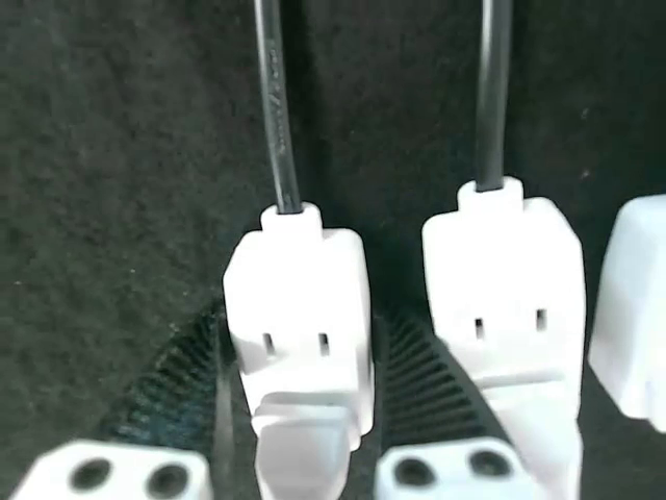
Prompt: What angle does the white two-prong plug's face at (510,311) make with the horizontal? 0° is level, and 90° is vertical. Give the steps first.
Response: Normal (right, down, forward): [-0.12, 0.43, -0.90]
Up: [0.04, 0.56, -0.83]
Result: 13°

